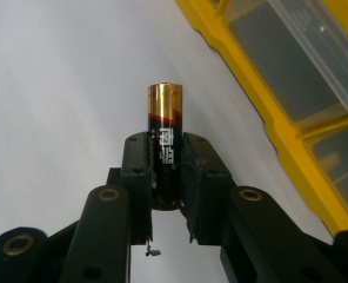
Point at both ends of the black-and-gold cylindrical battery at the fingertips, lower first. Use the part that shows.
(166,209) and (164,83)
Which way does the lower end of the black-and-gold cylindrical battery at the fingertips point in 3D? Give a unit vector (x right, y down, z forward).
[0.01, 0.98, 0.22]
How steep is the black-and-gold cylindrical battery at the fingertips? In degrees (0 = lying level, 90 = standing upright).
23°
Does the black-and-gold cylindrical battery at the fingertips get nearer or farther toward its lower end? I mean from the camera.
farther
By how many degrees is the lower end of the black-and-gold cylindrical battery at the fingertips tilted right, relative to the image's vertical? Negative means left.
1
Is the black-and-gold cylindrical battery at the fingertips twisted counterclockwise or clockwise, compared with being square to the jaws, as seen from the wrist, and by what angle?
counterclockwise by 3°
